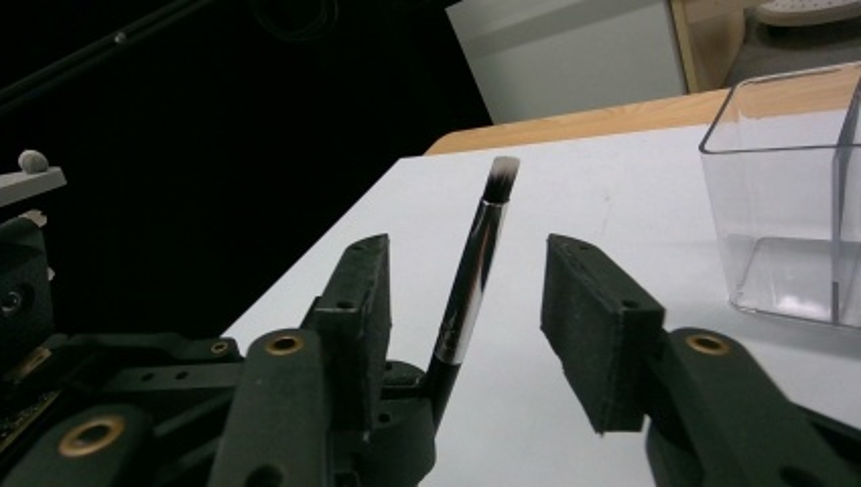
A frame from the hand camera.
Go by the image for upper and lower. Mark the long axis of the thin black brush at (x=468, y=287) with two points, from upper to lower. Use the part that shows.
(x=508, y=156) and (x=427, y=423)
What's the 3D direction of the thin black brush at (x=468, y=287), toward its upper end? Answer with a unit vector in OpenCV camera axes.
x=0.23, y=-0.89, z=-0.38
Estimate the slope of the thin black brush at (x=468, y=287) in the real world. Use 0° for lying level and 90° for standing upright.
48°
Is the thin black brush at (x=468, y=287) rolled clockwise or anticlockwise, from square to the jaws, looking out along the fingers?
clockwise
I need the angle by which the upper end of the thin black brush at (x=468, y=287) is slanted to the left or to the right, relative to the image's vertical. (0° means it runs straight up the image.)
to the right by 17°
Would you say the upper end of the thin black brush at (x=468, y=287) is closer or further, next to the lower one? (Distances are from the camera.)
closer
